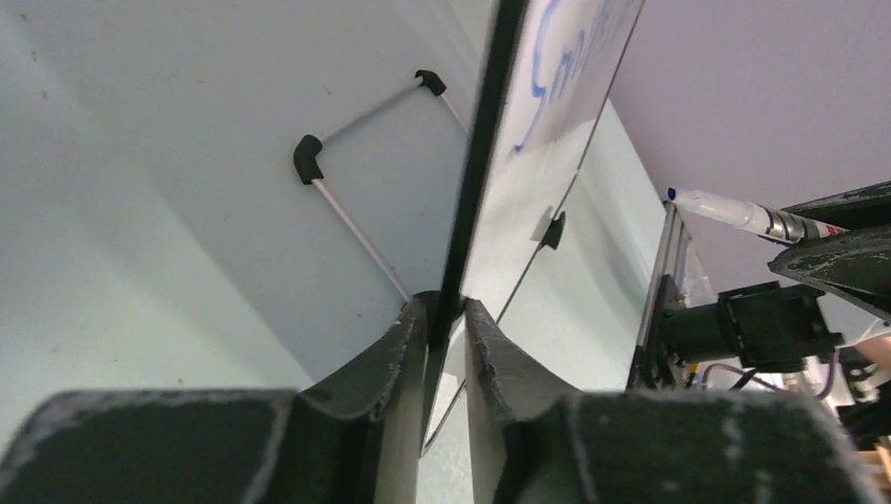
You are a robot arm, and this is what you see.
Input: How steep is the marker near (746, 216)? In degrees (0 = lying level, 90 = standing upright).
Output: 30°
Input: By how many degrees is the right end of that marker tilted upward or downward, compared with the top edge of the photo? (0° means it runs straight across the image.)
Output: down by 15°
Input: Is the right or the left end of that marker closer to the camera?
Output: left
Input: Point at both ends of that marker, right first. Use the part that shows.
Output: (842, 241) and (667, 194)
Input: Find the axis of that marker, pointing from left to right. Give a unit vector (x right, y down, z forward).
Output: x=0.96, y=0.20, z=0.20
